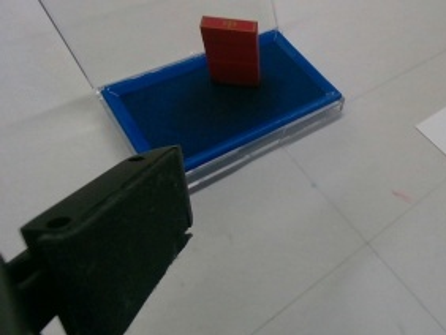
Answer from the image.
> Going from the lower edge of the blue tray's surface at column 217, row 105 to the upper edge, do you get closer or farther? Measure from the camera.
farther
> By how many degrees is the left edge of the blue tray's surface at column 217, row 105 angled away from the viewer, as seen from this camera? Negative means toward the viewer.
10
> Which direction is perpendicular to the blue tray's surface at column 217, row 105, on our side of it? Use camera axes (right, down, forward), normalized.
(-0.13, -0.57, -0.81)
